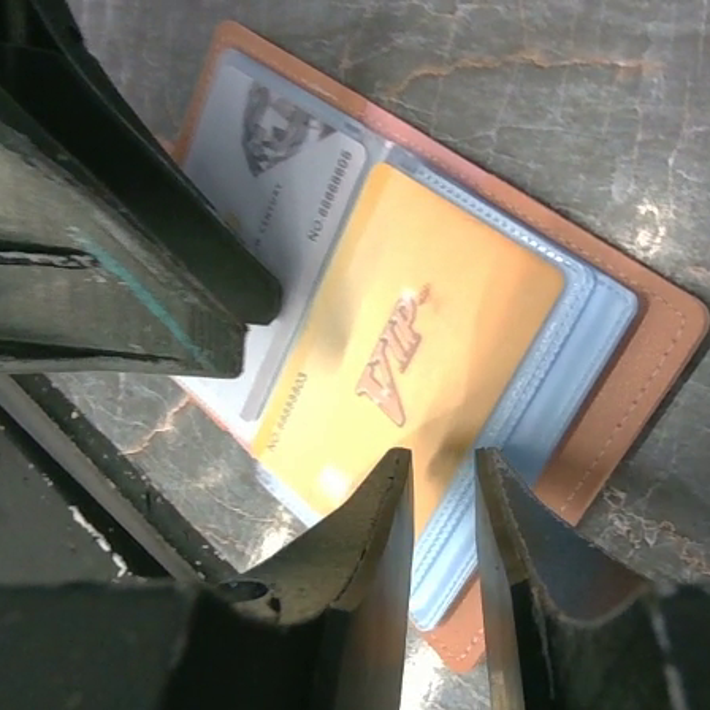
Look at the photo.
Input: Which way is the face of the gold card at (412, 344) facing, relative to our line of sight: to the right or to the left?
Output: Left
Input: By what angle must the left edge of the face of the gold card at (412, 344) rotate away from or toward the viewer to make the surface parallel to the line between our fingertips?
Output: Turn it toward the viewer by 30°
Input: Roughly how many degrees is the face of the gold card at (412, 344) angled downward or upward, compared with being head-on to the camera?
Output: Down by 1°
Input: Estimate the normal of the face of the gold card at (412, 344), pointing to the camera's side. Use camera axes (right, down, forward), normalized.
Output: x=-0.61, y=0.03, z=-0.79
